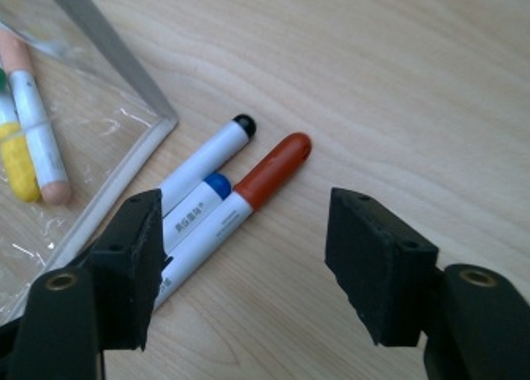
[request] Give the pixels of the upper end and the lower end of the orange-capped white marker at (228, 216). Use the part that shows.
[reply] (306, 135) and (148, 298)
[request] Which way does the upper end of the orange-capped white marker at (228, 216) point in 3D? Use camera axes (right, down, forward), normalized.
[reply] x=0.68, y=-0.70, z=0.21
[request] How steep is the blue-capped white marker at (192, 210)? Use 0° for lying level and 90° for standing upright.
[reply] 1 degree
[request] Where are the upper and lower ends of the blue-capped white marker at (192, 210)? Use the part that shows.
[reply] (225, 177) and (159, 244)
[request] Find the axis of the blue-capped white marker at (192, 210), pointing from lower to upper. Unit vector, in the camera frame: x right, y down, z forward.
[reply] x=0.67, y=-0.71, z=0.23
